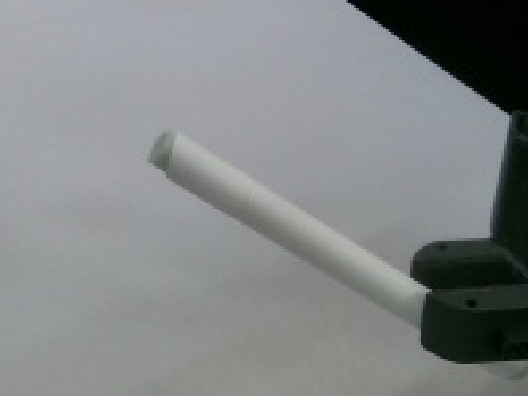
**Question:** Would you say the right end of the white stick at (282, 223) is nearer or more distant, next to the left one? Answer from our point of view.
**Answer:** More distant

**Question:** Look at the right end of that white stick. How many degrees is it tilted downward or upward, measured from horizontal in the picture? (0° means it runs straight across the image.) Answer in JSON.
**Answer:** {"direction": "down", "degrees": 32}

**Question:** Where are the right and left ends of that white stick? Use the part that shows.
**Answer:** (428, 312) and (155, 144)

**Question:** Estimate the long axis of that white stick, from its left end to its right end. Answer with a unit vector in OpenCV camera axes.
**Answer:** (0.77, 0.48, 0.42)

